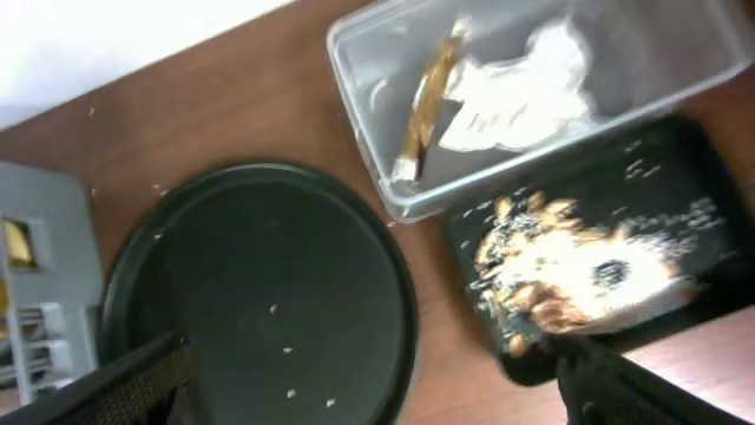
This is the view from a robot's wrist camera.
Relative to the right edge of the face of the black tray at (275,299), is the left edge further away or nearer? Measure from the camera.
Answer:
Further away
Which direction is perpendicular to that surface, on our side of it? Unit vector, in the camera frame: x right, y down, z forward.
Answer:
x=-0.13, y=-0.16, z=-0.98
